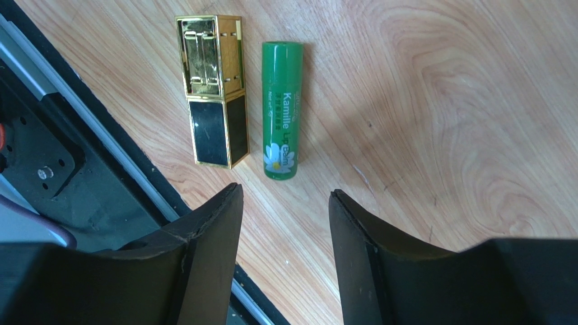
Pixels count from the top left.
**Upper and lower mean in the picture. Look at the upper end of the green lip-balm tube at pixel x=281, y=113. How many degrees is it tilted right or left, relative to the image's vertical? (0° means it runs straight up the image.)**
0 degrees

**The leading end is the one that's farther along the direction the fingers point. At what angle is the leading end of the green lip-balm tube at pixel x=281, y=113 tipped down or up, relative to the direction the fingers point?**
63 degrees up

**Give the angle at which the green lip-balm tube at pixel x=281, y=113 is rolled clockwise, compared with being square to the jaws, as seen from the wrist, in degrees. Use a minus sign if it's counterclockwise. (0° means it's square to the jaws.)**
2

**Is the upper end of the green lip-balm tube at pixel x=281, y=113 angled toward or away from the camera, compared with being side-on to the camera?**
Toward the camera

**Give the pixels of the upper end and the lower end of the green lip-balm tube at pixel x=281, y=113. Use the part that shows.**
x=282, y=41 and x=281, y=179

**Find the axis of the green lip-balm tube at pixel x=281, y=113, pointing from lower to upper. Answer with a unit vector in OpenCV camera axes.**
(0.02, -0.91, -0.41)

